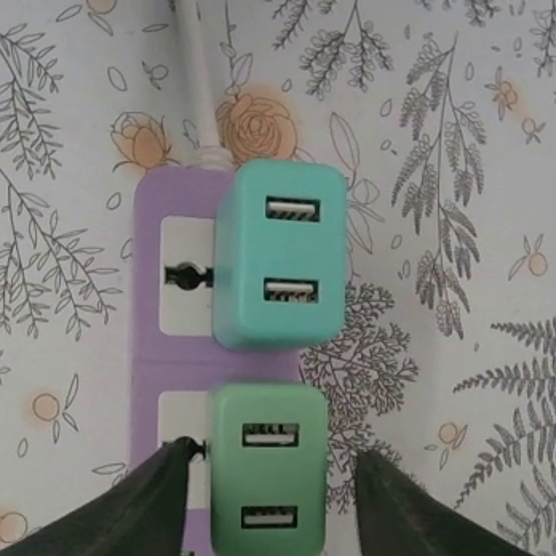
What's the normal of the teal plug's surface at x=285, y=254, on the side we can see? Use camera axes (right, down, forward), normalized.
(0.22, -0.16, -0.96)
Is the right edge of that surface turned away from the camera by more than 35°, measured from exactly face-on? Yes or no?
no
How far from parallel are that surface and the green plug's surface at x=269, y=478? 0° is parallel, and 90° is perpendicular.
3°
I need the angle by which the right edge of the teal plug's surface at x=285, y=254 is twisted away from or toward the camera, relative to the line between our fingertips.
12° away from the camera
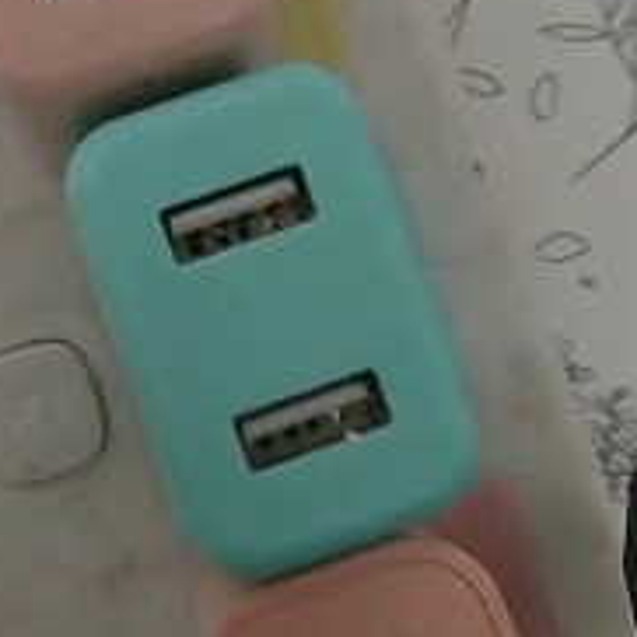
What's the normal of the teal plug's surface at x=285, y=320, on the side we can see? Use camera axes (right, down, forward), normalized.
(0.11, -0.03, -0.99)
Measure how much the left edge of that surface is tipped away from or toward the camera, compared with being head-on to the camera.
5° toward the camera
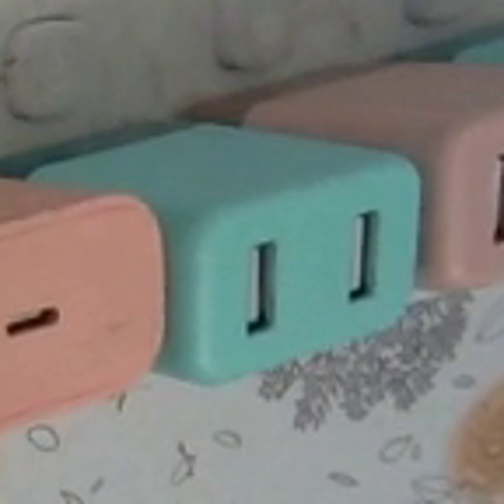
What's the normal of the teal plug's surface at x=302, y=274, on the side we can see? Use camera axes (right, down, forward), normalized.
(0.76, 0.19, -0.63)
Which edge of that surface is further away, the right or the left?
the right edge
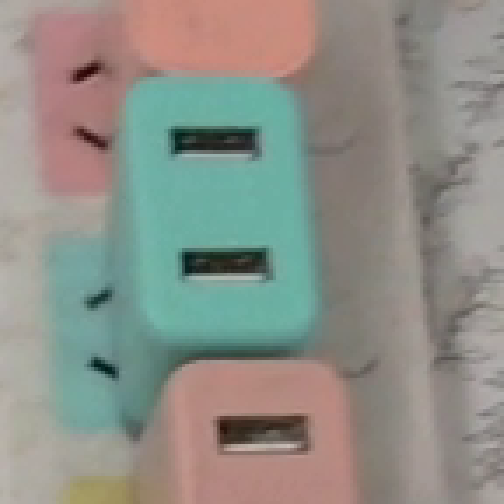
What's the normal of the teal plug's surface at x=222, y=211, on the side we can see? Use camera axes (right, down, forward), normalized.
(0.16, -0.45, -0.88)
